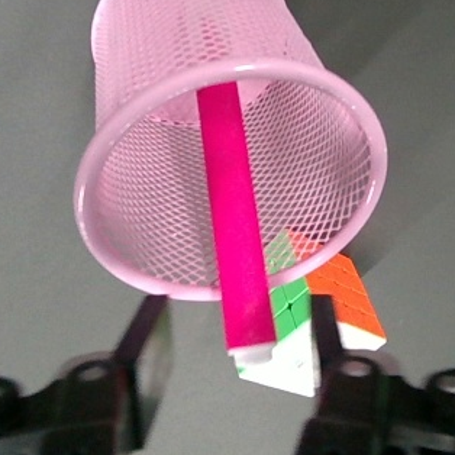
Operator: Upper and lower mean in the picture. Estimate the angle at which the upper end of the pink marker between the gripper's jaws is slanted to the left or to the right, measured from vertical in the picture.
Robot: Left by 9 degrees.
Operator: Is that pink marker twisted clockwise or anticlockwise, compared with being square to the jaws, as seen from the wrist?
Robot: Anticlockwise.
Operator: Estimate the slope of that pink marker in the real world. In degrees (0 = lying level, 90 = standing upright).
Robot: 69 degrees.
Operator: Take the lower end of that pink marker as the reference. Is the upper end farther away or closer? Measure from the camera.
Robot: Farther away.
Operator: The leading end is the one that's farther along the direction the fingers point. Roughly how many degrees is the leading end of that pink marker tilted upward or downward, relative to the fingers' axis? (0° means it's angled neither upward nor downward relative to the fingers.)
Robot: Up by 54 degrees.
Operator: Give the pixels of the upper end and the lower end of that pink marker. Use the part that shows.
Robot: (213, 84) and (257, 362)
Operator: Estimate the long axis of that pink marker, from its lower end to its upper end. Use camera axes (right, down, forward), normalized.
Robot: (-0.14, -0.91, 0.38)
